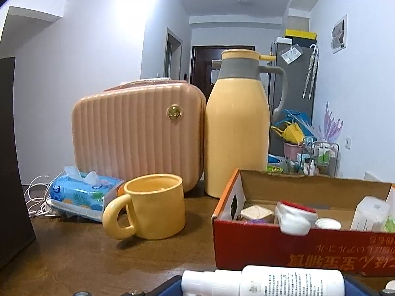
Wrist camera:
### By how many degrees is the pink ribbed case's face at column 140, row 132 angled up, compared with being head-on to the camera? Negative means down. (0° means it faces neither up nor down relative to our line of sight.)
-6

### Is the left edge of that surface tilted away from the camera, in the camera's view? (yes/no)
Yes.

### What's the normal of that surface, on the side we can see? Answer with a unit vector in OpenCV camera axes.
[-0.14, 0.16, -0.98]

